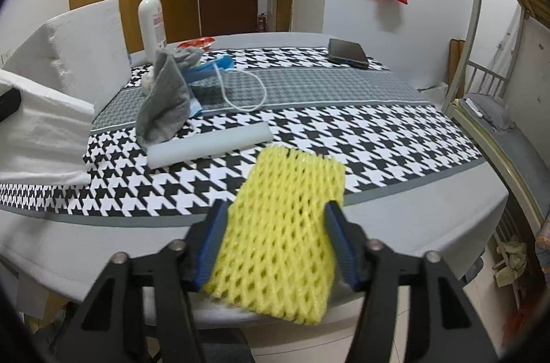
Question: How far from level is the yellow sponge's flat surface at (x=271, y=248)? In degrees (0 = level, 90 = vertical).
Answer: 3 deg

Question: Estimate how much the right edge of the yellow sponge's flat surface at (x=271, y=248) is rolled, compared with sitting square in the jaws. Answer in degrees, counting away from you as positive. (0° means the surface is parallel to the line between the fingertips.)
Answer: 1

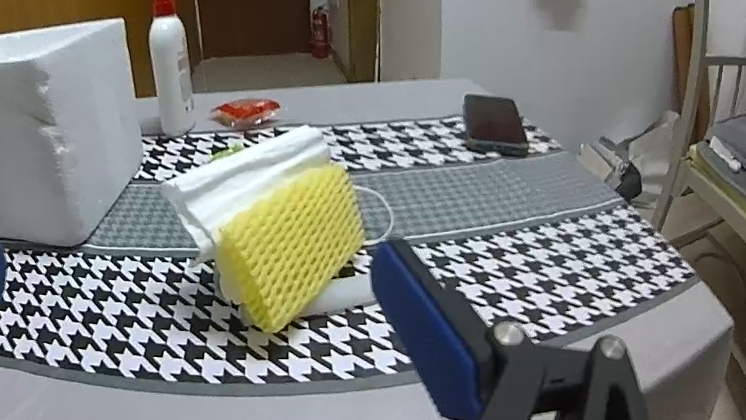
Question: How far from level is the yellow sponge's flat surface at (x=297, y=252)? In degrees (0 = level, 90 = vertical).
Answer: 59 deg

